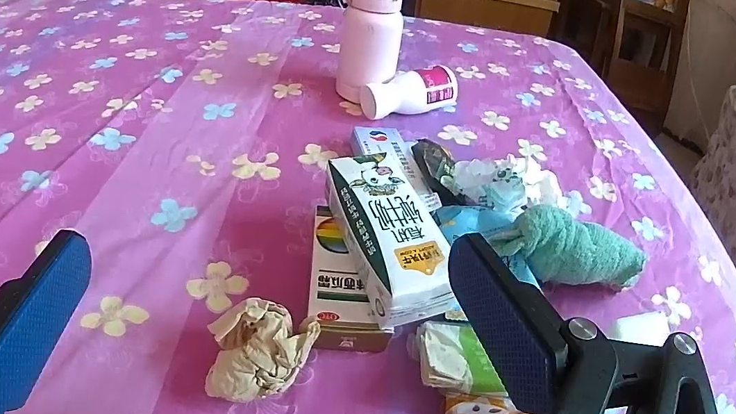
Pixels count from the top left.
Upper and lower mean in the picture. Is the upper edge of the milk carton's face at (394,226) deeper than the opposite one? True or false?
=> True.
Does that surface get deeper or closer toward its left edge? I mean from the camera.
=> Closer.
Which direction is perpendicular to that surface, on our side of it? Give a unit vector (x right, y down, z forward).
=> x=0.13, y=-0.72, z=-0.68
